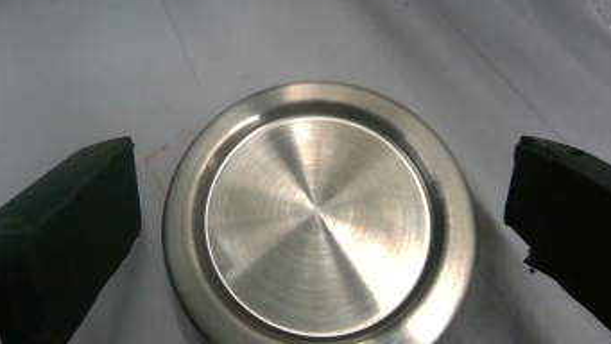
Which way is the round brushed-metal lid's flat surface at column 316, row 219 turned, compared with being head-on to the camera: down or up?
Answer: Up.
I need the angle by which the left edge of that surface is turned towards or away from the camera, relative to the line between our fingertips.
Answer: Away by 4°.
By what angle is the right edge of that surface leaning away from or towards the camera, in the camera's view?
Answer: 0°.
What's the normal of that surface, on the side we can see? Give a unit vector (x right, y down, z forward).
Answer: (-0.02, -0.36, -0.93)
